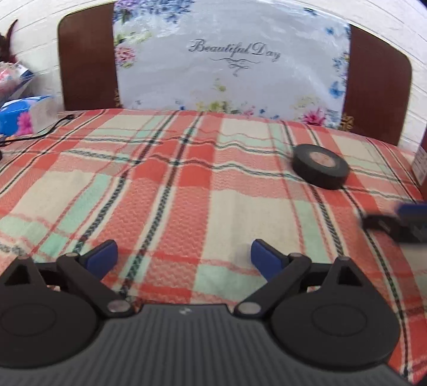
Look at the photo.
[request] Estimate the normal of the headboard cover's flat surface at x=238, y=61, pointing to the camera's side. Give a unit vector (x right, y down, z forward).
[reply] x=-0.07, y=0.57, z=-0.82
